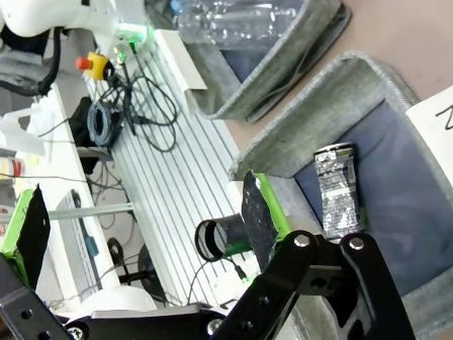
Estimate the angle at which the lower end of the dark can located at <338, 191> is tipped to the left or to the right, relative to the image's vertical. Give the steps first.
Ends: lower <343, 239>; upper <331, 144>
Result: to the right by 8 degrees
